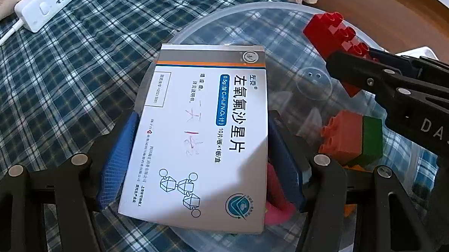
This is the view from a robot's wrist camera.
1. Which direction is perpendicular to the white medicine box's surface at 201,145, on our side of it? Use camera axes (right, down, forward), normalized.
(0.00, -0.38, -0.92)
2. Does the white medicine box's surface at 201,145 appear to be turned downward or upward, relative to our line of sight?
Upward
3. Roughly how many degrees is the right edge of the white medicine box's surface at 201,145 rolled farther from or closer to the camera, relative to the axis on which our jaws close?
Closer to the camera by 6 degrees
